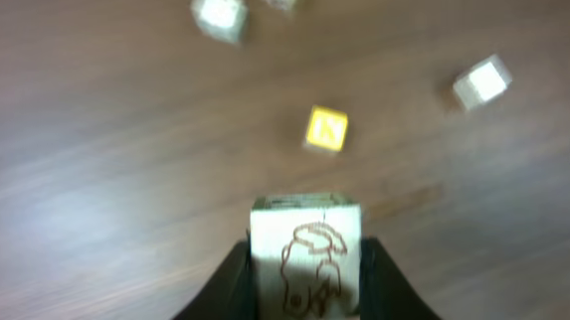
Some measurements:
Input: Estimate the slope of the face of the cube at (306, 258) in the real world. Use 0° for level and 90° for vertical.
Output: 11 degrees
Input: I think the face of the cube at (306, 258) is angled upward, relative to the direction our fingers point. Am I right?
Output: yes
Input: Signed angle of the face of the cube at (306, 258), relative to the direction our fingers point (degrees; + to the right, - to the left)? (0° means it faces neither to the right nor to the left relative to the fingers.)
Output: 7
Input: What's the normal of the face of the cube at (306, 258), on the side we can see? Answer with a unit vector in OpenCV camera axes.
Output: x=0.03, y=0.07, z=-1.00
